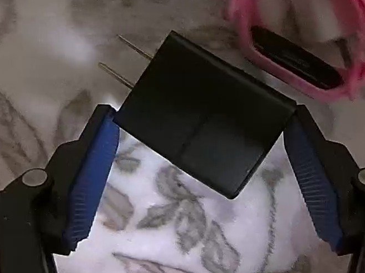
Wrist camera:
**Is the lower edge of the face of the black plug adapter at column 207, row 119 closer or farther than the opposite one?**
farther

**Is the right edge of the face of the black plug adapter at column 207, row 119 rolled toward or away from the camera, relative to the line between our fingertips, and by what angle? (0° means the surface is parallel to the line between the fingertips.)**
3 degrees toward the camera

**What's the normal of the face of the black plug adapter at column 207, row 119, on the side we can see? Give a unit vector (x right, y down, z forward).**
(-0.08, 0.20, -0.98)

